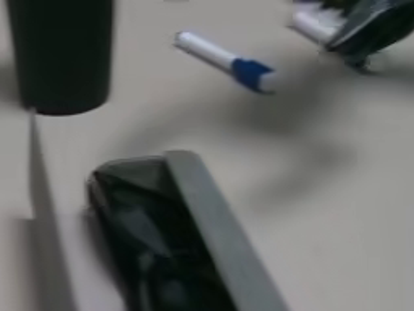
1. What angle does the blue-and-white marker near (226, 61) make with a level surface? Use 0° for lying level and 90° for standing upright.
1°
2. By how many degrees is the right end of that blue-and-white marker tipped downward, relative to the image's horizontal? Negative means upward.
27
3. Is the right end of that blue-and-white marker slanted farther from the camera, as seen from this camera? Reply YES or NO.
NO
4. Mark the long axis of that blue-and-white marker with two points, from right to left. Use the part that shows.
(276, 87) and (176, 35)
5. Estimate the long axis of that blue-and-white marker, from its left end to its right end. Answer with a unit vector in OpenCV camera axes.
x=0.53, y=0.39, z=-0.75
